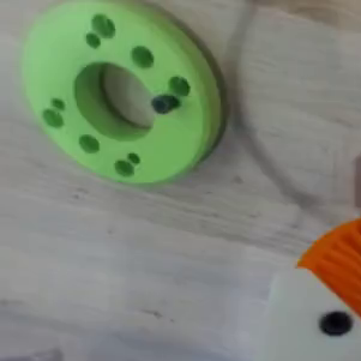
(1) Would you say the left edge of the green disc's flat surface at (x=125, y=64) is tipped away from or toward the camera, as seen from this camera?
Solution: away from the camera
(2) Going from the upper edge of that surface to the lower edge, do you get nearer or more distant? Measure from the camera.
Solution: more distant
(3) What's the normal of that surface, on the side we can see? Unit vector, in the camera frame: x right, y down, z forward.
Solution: (-0.43, 0.42, -0.80)
